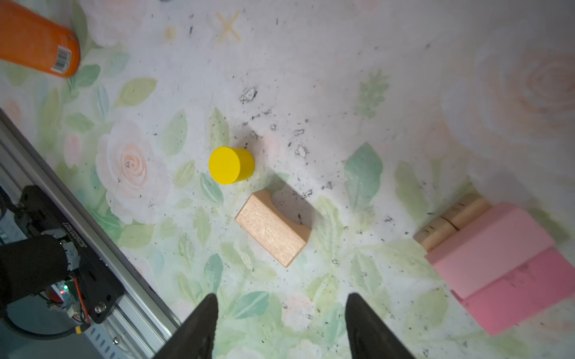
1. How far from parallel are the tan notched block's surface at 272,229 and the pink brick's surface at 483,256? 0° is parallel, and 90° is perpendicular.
1 degree
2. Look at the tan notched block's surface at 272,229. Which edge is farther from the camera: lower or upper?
lower
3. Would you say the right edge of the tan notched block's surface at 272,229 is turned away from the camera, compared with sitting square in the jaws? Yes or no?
no
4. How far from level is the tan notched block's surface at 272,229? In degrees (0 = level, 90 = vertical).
0 degrees
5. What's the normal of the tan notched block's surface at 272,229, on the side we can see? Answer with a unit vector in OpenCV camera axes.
[-0.23, 0.09, -0.97]
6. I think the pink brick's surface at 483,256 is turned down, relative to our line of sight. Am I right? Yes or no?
yes
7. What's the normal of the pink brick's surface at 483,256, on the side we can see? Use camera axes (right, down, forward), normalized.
[-0.25, 0.08, -0.96]
